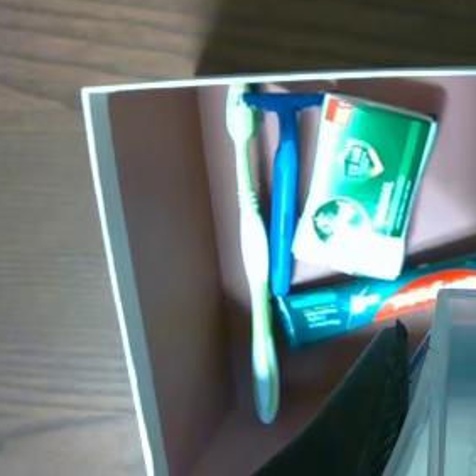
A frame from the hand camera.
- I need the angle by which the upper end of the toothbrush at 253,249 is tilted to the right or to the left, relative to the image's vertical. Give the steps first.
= Ends: upper 236,85; lower 272,422
Result: 6 deg to the left
